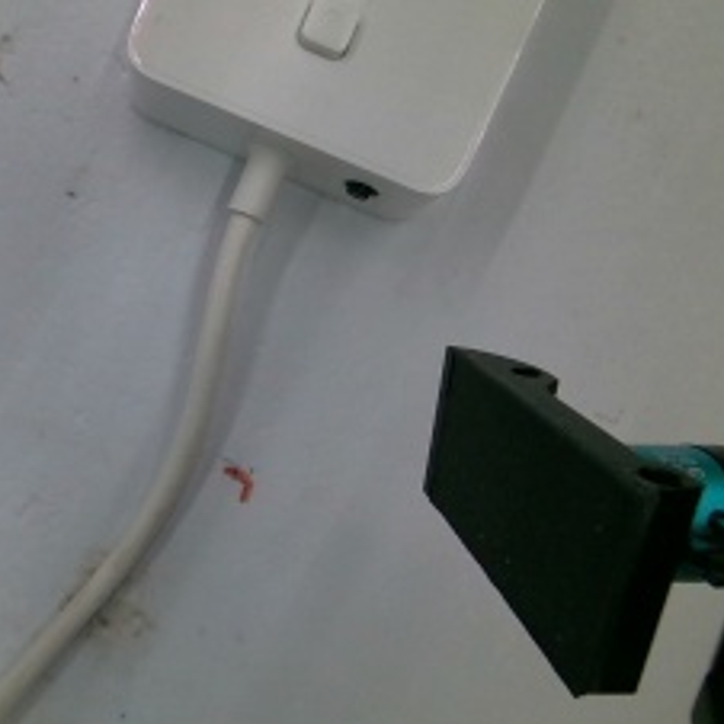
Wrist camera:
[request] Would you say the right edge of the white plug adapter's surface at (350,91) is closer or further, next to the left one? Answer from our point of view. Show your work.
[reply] Normal (right, down, forward): [0.27, 0.02, -0.96]
Result: further
